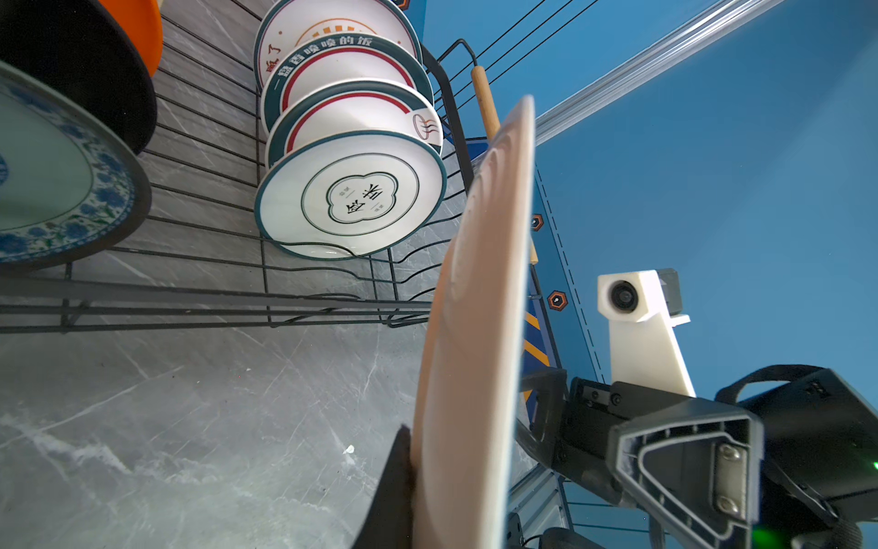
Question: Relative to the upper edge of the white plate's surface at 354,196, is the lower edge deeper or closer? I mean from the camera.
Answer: Deeper

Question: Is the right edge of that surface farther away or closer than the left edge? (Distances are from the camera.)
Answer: Farther away

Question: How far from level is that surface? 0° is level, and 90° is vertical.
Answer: 80 deg

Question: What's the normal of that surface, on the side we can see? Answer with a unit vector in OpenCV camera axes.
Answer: [0.34, 0.87, -0.35]

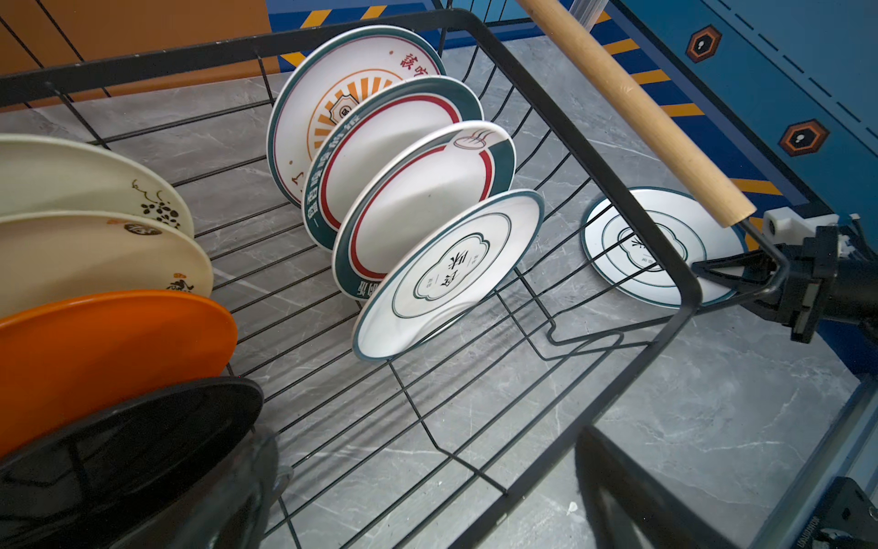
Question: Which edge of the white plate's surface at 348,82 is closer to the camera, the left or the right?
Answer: Left

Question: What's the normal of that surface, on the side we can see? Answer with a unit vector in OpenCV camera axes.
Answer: [0.53, 0.79, -0.31]

